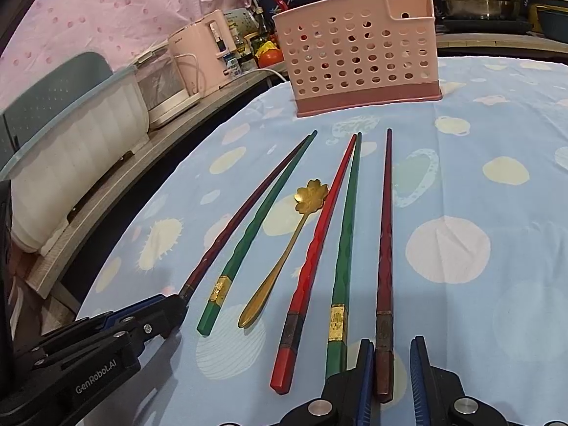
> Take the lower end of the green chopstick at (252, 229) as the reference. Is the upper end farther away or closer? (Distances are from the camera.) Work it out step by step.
Ends: upper (316, 131); lower (201, 334)
Axis, lower to upper (right, down, forward): [0.34, -0.64, 0.69]
Result: farther away
